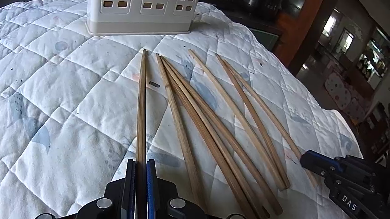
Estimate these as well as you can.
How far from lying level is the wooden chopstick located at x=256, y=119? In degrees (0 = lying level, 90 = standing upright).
0°
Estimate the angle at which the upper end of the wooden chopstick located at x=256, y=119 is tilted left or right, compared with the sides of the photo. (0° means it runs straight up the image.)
left by 28°
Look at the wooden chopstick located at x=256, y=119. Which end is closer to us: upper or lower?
the lower end
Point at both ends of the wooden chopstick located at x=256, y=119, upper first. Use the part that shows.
x=216, y=54 and x=287, y=188
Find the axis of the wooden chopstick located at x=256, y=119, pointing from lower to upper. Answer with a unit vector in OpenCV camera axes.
(-0.29, -0.74, 0.60)
